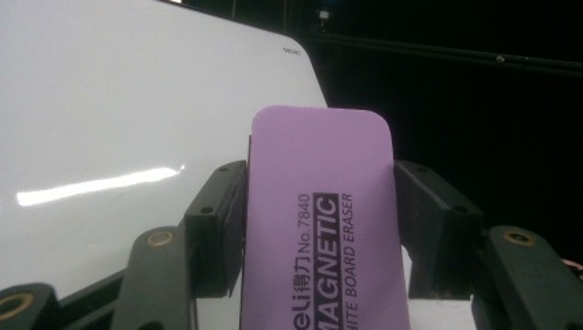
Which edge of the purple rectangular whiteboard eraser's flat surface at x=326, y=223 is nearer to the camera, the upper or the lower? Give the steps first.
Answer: Normal (right, down, forward): (0.05, -0.34, -0.94)
Result: Lower.
